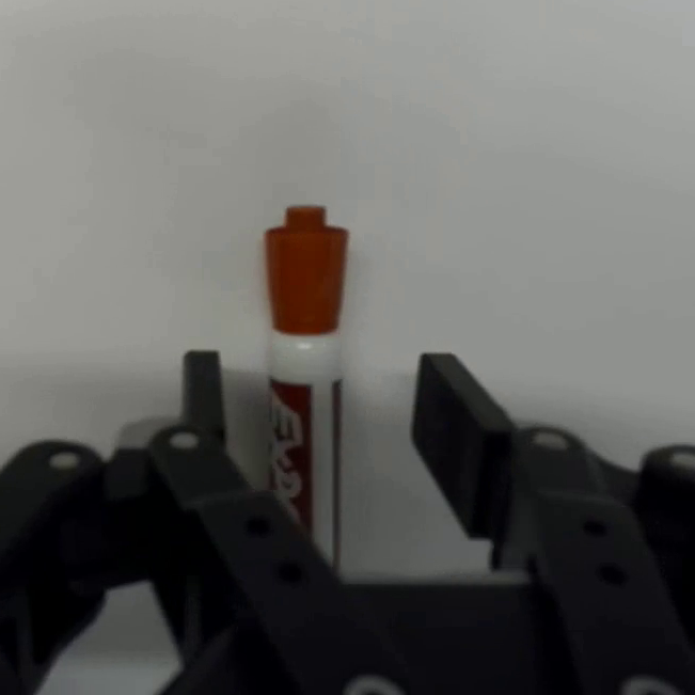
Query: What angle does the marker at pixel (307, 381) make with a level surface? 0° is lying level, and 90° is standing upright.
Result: 5°.
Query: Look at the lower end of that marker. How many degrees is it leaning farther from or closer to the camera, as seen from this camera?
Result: Farther by 23°.
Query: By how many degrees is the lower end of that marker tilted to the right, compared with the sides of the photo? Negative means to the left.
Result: 1
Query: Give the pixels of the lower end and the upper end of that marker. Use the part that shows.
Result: (309, 564) and (304, 206)
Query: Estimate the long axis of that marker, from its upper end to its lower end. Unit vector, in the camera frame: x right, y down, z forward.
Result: (-0.01, 0.94, 0.33)
